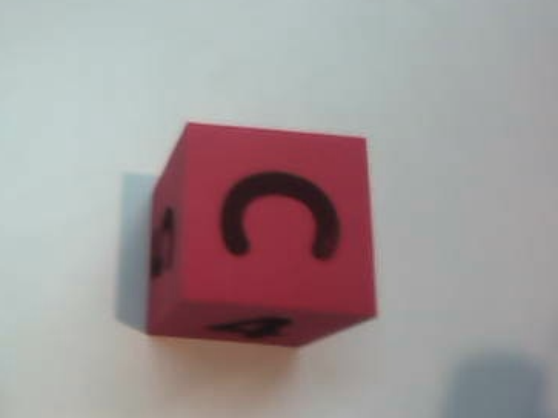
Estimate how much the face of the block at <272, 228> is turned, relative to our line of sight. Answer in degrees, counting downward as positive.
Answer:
-20
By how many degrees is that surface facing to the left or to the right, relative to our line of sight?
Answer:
21 degrees to the right
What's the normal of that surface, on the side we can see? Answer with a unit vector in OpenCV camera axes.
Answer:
(0.34, -0.34, -0.87)
